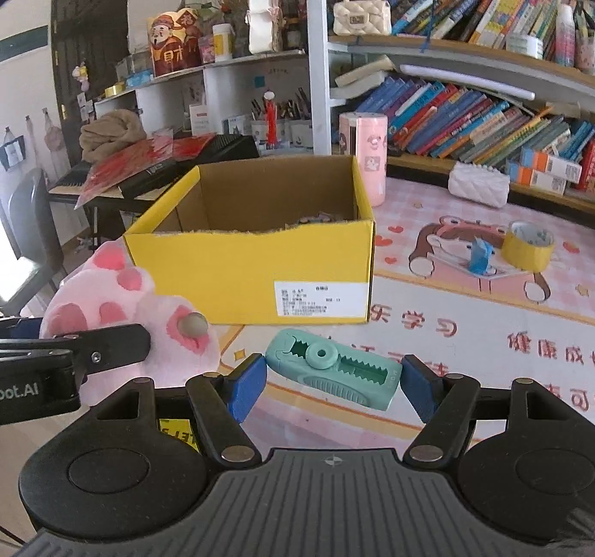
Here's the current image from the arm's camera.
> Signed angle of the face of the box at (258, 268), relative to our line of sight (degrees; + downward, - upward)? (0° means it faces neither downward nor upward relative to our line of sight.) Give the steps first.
Normal (right, down, forward): x=-0.07, y=0.61, z=-0.79
Result: 36
